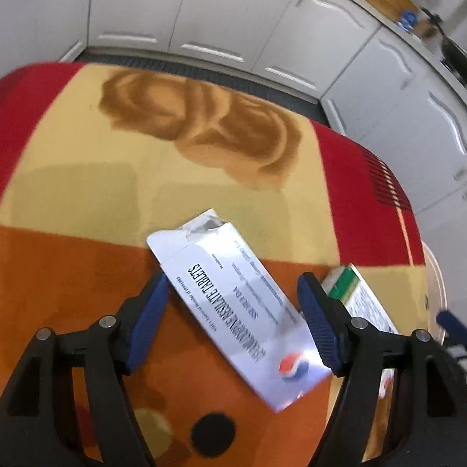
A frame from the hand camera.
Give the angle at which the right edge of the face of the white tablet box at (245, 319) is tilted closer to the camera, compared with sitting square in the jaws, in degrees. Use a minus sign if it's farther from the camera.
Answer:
-18
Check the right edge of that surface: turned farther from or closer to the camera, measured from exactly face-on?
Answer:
farther from the camera
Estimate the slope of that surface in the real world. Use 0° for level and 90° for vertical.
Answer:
5 degrees
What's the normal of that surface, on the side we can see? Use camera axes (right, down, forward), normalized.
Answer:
[0.33, -0.26, -0.91]
